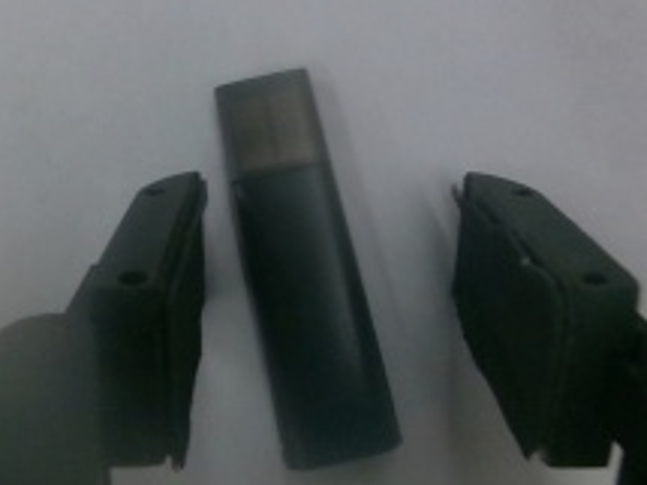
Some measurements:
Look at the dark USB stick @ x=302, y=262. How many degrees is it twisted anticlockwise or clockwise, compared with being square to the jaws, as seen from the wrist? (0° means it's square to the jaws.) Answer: Anticlockwise by 13 degrees
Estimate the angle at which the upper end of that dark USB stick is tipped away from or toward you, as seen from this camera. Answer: 0 degrees
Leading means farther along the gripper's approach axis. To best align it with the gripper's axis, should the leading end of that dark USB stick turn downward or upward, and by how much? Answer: Turn it downward by 65 degrees
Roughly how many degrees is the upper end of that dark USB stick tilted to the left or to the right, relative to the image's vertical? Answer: To the left by 12 degrees
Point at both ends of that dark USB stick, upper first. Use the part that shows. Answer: x=262, y=77 and x=344, y=460
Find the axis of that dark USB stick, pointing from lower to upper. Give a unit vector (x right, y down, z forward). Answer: (-0.21, -0.98, 0.02)
